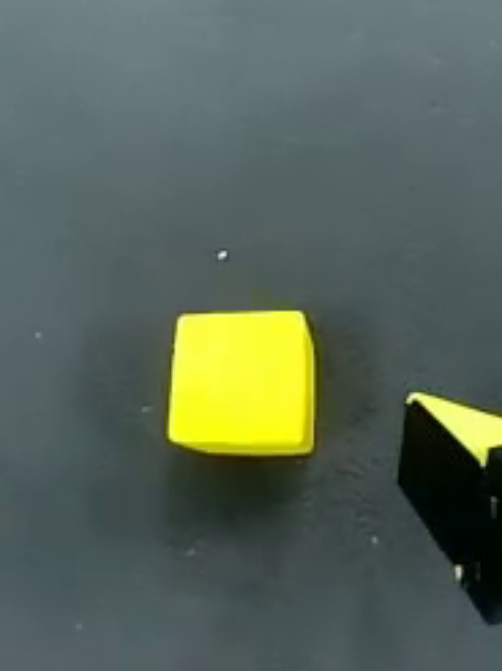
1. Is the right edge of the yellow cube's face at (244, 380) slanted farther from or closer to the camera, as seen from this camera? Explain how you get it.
Normal (right, down, forward): (-0.16, -0.28, -0.95)
Result: Closer.
